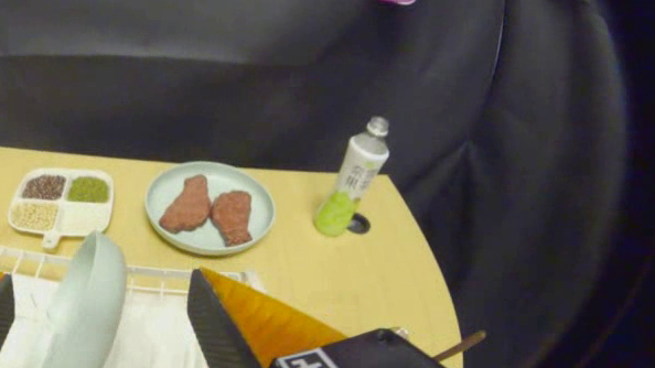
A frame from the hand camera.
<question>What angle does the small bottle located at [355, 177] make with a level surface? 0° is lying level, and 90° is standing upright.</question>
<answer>89 deg</answer>
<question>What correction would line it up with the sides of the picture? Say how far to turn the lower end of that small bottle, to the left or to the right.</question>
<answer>Turn it 25 deg right</answer>
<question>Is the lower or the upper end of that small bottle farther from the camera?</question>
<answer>Lower</answer>
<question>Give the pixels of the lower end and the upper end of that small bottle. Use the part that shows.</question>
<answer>[325, 235] and [380, 117]</answer>
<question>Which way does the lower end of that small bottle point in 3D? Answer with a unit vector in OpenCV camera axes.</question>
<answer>x=-0.32, y=0.79, z=0.52</answer>
